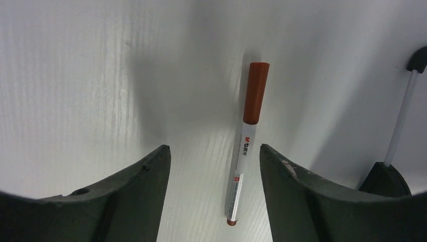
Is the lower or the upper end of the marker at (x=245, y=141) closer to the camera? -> Upper
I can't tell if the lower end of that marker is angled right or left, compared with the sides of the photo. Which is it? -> Left
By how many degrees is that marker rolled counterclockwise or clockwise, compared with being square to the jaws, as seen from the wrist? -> 7° clockwise
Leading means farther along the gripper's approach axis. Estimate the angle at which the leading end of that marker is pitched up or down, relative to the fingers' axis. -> 66° up
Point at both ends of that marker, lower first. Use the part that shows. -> (x=229, y=225) and (x=261, y=62)
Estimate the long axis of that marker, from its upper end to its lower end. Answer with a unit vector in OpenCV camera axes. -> (-0.10, 0.89, 0.44)
